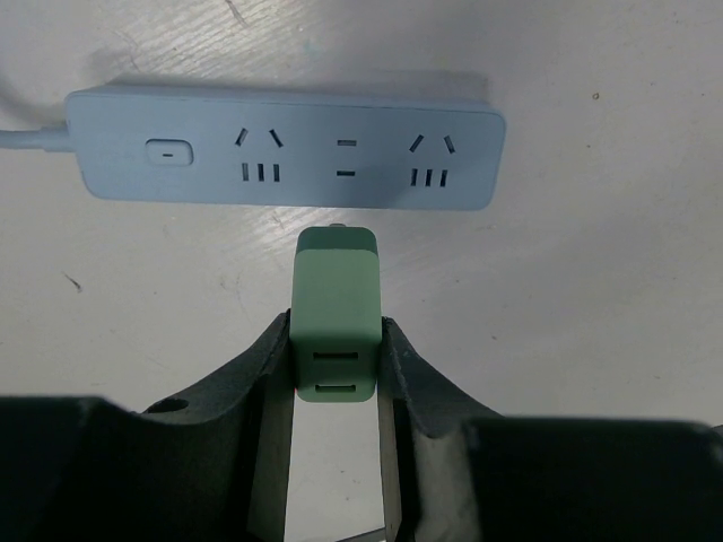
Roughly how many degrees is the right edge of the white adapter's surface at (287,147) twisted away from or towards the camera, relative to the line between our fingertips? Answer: 3° away from the camera
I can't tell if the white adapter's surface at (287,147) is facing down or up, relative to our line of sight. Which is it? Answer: Down
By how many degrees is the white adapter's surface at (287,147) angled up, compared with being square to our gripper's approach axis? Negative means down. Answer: 20
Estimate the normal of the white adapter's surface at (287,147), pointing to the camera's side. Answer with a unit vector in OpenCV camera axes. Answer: x=0.05, y=0.50, z=-0.86
